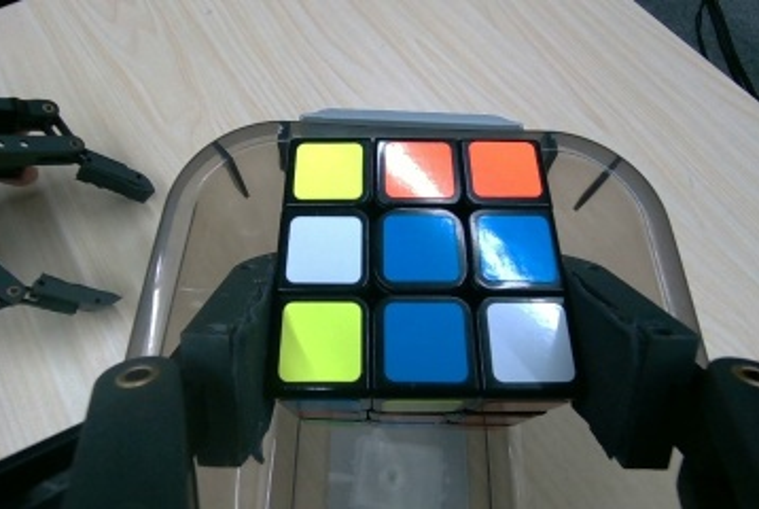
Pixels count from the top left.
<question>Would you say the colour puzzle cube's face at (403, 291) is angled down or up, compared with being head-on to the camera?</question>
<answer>up</answer>
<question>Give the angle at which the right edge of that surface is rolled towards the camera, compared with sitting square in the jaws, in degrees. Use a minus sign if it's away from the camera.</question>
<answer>0</answer>
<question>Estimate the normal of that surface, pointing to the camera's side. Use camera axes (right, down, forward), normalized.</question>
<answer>(0.02, -0.38, -0.92)</answer>
